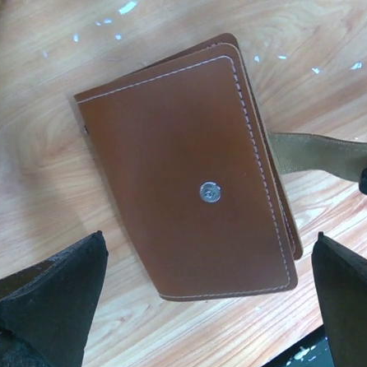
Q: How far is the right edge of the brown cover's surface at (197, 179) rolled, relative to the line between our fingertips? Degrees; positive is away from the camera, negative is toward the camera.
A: -15
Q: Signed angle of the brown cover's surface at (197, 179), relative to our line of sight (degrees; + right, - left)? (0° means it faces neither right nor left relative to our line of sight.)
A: -19
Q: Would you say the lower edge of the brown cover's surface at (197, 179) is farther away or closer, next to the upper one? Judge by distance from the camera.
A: farther away
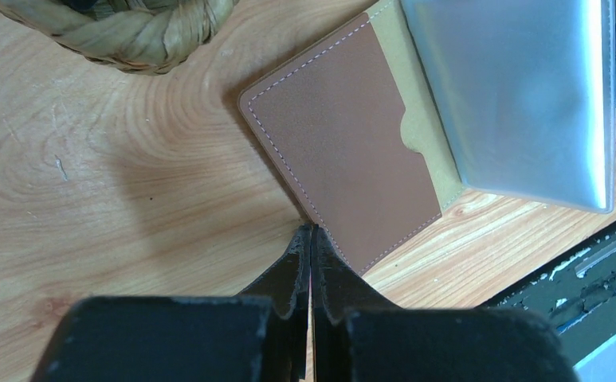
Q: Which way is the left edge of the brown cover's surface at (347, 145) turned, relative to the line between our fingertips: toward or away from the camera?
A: toward
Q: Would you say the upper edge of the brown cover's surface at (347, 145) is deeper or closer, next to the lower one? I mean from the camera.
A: closer
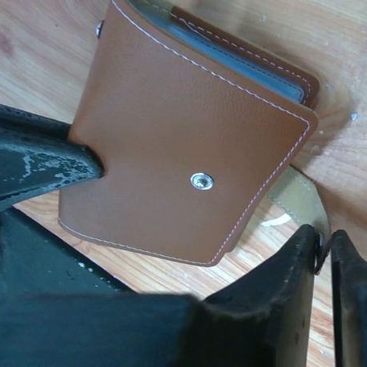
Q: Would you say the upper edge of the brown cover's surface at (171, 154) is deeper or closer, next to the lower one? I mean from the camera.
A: closer
